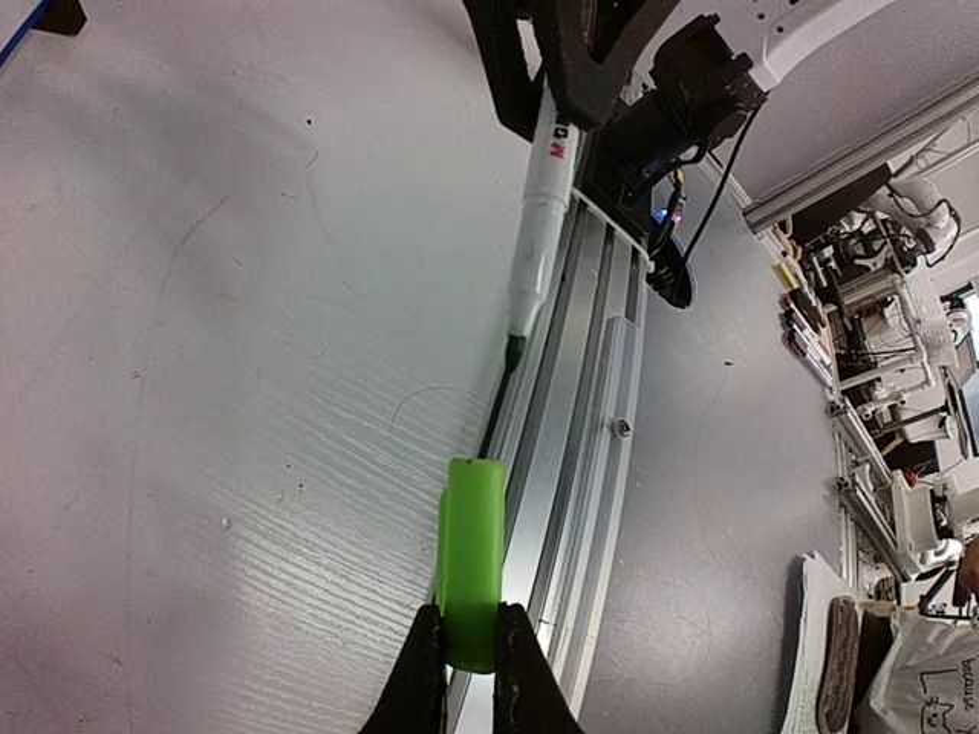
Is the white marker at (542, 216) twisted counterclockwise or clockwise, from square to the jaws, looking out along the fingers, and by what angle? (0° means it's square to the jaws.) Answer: 13 deg clockwise
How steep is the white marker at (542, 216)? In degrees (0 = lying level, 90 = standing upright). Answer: 23 deg
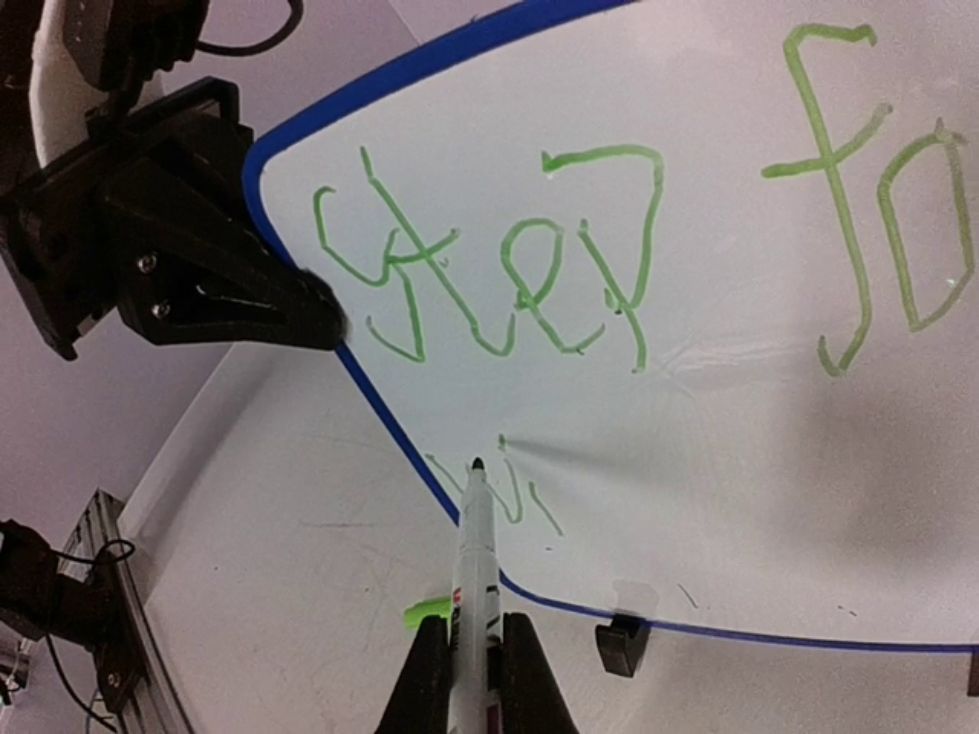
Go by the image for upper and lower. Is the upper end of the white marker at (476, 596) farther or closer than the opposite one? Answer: farther
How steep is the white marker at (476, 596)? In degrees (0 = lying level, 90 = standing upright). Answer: 23 deg
